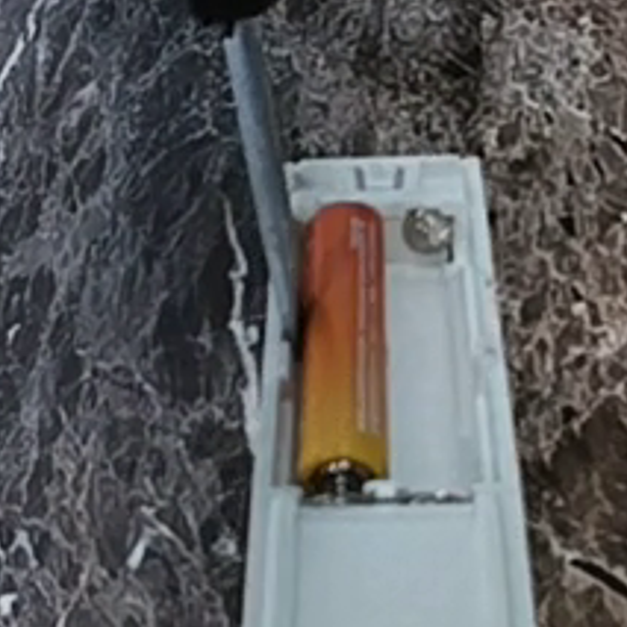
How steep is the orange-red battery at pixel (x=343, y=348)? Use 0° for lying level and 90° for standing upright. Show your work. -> Ends: upper (x=340, y=204); lower (x=346, y=493)
Axis, lower to upper (right, down, forward): (0.00, -0.75, 0.66)
Up: (-0.52, -0.27, -0.81)
Result: 19°.
